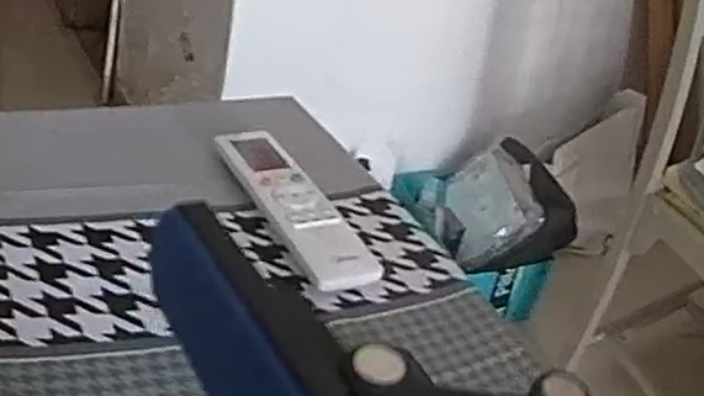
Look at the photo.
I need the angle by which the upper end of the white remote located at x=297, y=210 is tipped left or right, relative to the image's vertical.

left by 37°

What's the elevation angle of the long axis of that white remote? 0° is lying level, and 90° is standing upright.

0°

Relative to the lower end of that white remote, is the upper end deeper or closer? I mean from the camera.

deeper

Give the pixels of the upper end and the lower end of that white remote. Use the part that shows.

x=230, y=125 and x=360, y=296

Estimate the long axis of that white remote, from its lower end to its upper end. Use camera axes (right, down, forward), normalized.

[-0.50, -0.52, 0.69]

